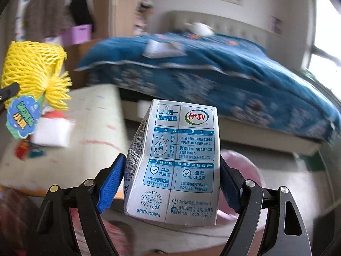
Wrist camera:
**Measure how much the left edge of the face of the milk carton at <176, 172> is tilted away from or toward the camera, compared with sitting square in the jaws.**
Away by 4°

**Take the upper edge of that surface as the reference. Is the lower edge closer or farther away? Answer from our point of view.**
Closer

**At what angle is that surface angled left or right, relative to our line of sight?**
Left by 1°

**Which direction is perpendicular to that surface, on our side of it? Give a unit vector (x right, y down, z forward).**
[-0.06, -0.51, -0.86]

